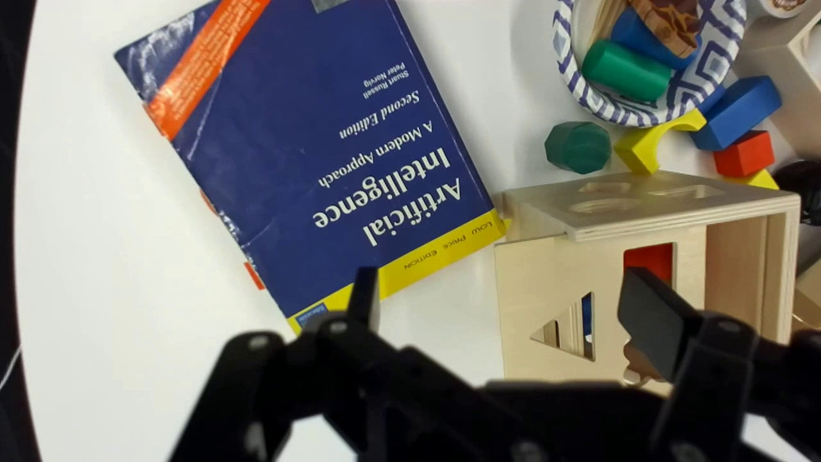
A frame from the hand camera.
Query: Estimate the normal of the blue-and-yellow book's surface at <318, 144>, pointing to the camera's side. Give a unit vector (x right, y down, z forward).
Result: [0.10, 0.21, -0.97]
